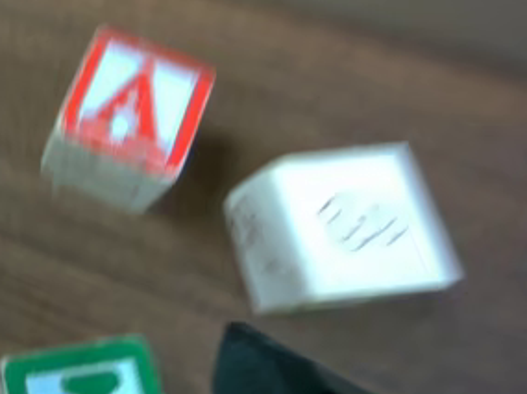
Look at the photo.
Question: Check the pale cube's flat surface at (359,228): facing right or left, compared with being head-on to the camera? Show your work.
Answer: Normal (right, down, forward): (0.32, -0.27, -0.91)
Result: right

